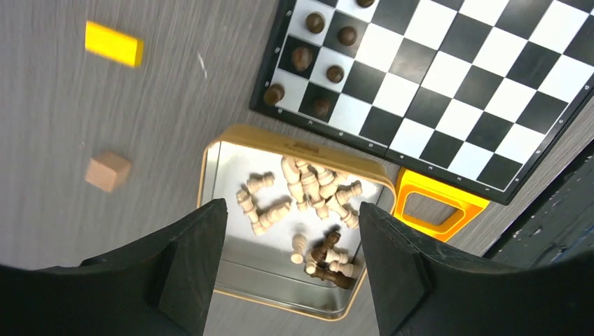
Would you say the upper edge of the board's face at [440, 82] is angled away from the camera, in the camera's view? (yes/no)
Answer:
No
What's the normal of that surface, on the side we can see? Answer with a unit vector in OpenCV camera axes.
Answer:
(-0.10, 0.39, -0.92)
